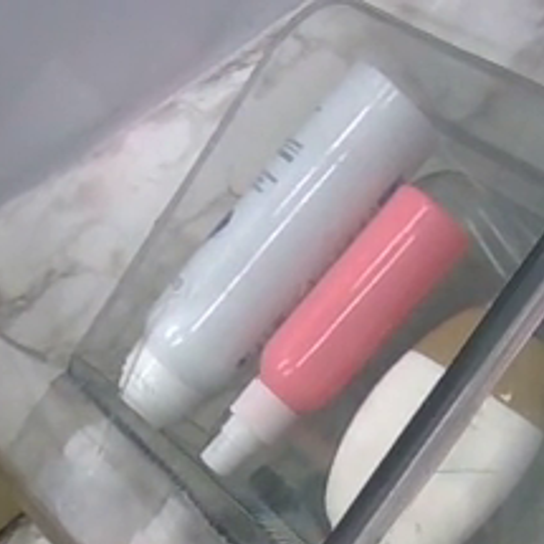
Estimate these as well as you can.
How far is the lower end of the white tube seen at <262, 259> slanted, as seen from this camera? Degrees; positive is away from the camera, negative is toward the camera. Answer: -3
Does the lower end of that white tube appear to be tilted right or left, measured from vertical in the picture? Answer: Left
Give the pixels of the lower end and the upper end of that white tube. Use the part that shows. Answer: <141, 414> and <396, 89>
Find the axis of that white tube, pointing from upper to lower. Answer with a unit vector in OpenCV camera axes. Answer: x=-0.64, y=0.77, z=-0.05
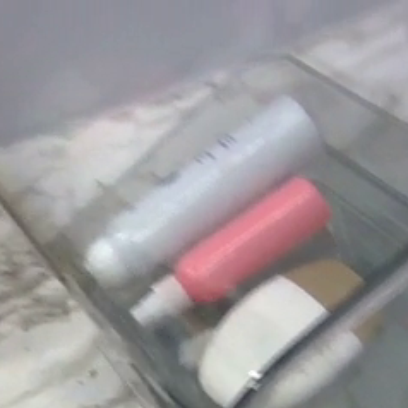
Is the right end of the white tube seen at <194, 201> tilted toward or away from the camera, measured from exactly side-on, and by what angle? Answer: Away from the camera by 8°
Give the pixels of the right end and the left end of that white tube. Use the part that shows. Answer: <309, 116> and <93, 275>
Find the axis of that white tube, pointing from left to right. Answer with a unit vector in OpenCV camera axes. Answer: x=0.80, y=-0.58, z=0.14
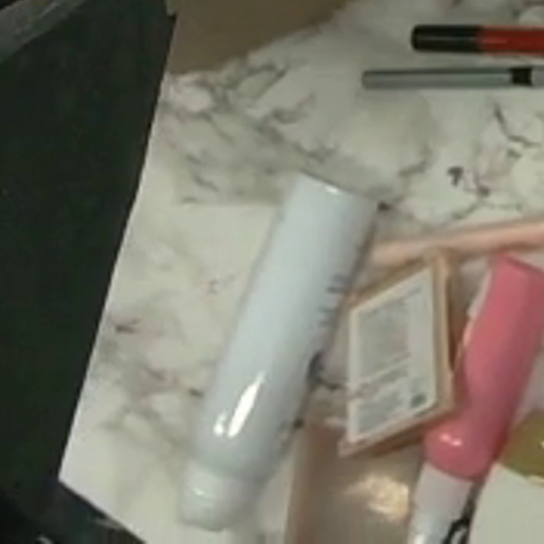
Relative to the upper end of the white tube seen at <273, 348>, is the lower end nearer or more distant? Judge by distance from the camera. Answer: More distant
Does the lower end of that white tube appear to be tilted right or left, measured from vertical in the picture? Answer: Left
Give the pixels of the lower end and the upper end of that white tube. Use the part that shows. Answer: <200, 527> and <337, 188>
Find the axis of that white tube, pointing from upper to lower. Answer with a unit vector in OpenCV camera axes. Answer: x=-0.36, y=0.92, z=0.14
